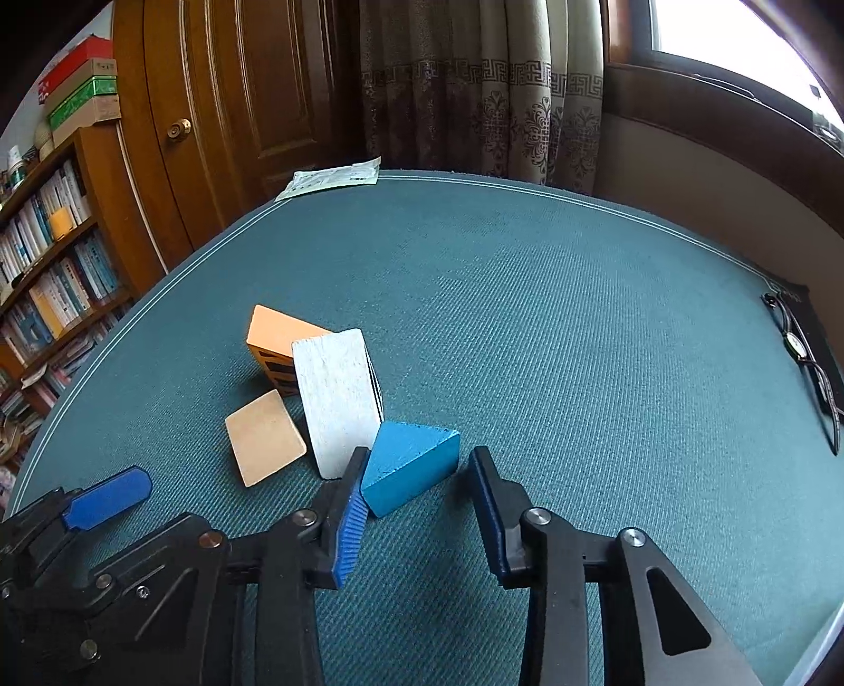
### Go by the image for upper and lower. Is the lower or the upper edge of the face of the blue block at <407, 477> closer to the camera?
The upper edge.

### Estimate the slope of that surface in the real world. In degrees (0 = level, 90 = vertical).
84 degrees.

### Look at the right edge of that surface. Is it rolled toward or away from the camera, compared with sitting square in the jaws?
Away from the camera.

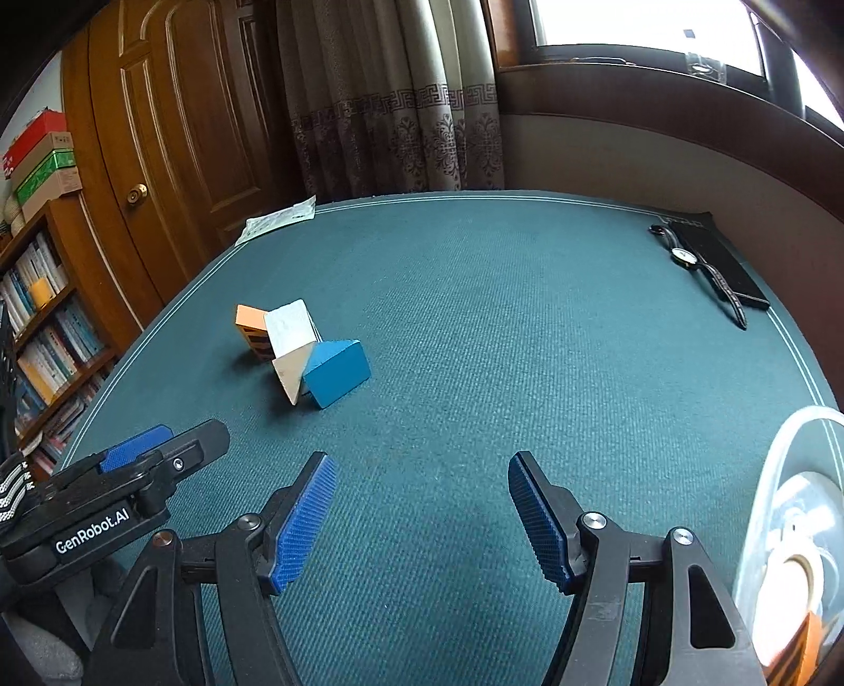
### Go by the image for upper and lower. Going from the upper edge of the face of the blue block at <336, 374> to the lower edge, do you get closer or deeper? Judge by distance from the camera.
Deeper.

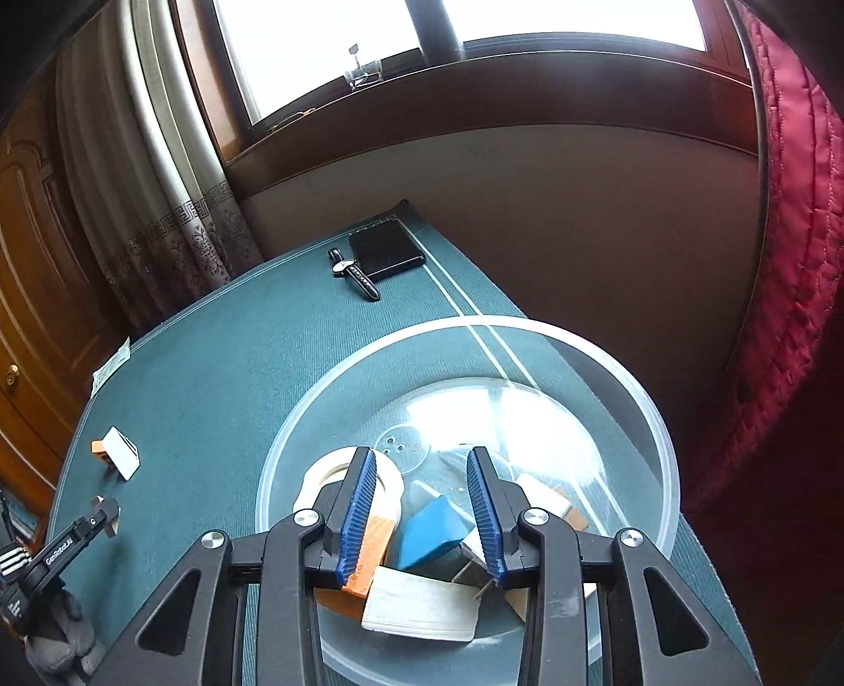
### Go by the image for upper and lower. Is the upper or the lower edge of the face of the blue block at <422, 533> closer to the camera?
The lower edge.

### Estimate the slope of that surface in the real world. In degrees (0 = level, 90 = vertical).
22 degrees.

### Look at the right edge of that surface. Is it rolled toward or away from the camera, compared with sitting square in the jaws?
Toward the camera.

